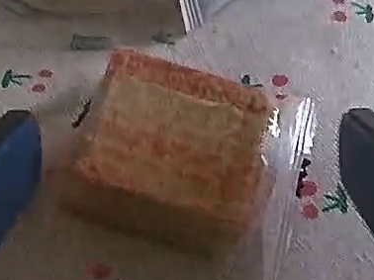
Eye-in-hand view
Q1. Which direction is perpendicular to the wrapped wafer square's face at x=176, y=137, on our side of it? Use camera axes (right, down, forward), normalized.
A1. (0.04, -0.25, -0.97)

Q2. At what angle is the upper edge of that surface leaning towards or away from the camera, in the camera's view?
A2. Away by 15 degrees.

